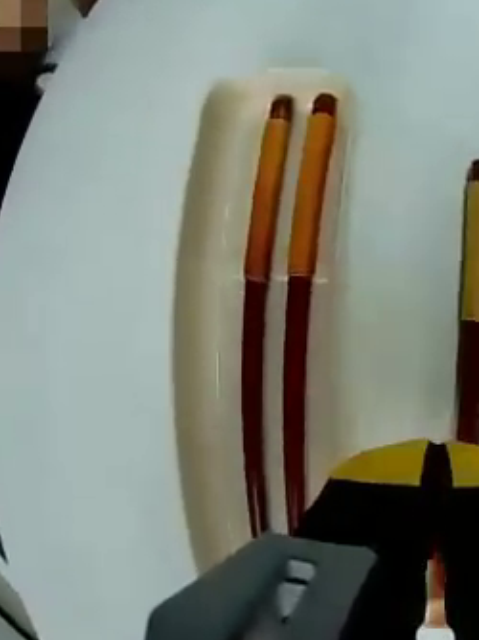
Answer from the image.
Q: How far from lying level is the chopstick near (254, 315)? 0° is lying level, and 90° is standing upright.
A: 1 degree.
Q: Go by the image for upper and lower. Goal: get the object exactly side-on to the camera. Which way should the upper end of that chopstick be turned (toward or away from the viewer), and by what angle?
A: Turn it 5 degrees away from the viewer.
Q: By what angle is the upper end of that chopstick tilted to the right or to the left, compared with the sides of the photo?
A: 3 degrees to the right.
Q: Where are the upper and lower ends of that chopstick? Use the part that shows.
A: (284, 96) and (261, 535)
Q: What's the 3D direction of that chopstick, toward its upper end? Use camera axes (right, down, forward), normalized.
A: x=0.07, y=-1.00, z=-0.07
